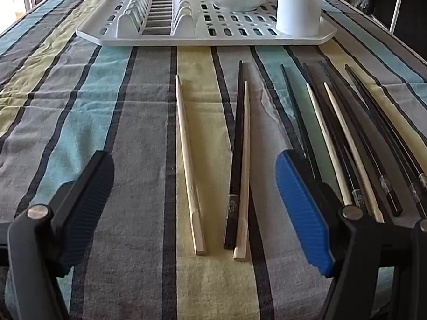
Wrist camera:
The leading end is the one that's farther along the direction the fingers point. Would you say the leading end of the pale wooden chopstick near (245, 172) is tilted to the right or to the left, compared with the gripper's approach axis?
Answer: To the right
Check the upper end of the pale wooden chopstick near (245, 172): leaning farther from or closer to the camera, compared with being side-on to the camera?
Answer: Farther from the camera
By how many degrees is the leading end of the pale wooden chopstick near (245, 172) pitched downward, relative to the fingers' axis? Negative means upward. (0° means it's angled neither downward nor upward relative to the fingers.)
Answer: -16
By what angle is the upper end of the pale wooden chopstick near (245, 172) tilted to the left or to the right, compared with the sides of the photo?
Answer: To the right by 2 deg
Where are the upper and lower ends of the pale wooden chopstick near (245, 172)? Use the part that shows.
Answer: (246, 83) and (240, 261)
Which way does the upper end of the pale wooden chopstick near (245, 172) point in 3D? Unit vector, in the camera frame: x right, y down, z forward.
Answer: [0.10, -0.73, 0.68]
